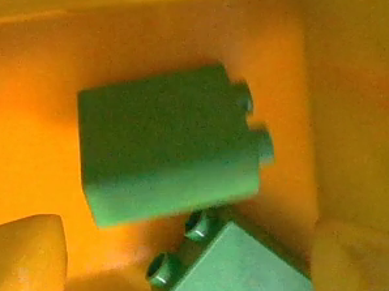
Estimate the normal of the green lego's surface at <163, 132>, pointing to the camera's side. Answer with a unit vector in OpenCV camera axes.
[-0.10, -0.70, -0.70]
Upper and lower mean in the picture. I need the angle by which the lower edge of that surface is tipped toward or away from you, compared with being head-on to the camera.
47° toward me
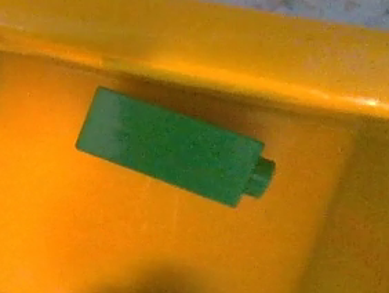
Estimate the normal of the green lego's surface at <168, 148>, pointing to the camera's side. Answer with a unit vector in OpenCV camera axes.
[0.03, 0.07, -1.00]
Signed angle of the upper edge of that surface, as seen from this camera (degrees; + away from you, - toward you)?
-4
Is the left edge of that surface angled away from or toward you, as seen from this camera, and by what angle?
0°
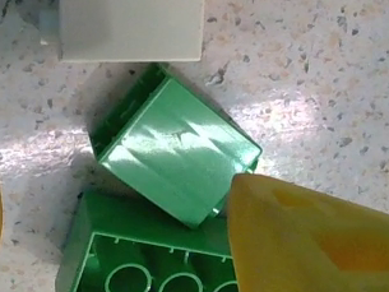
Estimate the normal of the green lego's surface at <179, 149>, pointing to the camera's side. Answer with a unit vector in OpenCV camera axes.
[0.33, 0.42, -0.84]
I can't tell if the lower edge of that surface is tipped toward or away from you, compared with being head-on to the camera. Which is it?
away from me
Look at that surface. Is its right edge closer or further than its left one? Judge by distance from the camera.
further
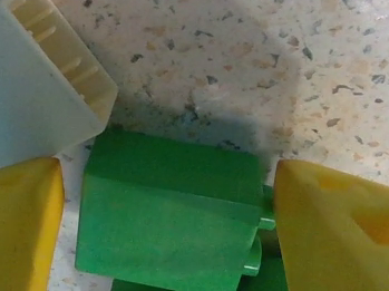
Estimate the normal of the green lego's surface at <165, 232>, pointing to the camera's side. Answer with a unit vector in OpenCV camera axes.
[-0.02, 0.60, -0.80]
